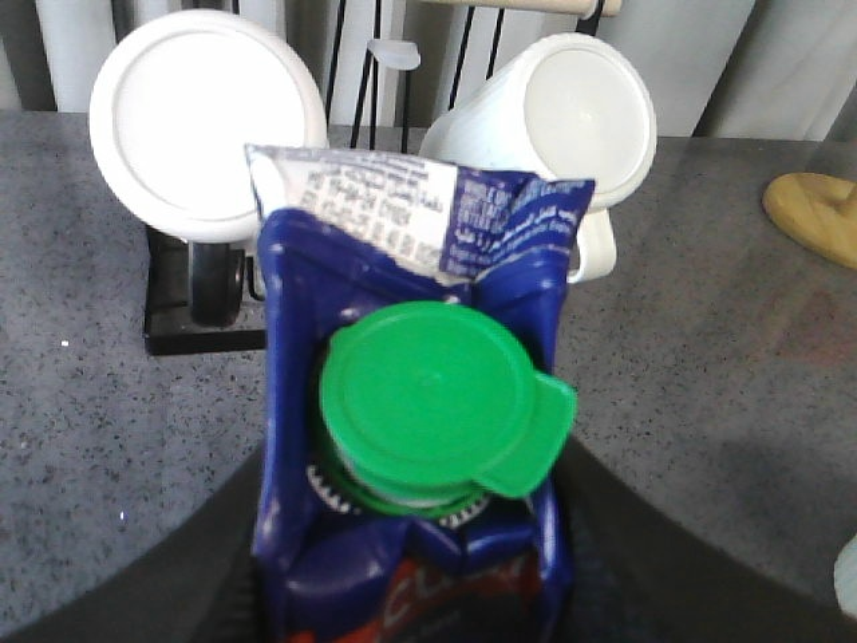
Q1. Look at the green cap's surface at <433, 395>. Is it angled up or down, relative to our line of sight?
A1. up

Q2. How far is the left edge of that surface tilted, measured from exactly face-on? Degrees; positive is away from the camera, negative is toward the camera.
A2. -4

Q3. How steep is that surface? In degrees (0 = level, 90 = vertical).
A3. 25°

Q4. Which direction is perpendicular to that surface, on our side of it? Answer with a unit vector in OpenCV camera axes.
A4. (0.06, -0.36, -0.93)

